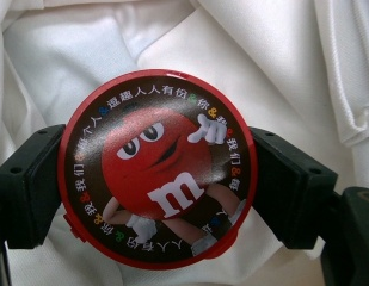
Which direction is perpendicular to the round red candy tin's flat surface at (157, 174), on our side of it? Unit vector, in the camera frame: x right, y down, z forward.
(0.18, -0.08, -0.98)
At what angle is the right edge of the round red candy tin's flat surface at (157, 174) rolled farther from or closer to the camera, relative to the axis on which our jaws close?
0°
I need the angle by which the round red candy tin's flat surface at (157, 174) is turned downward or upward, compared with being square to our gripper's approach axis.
up by 22°
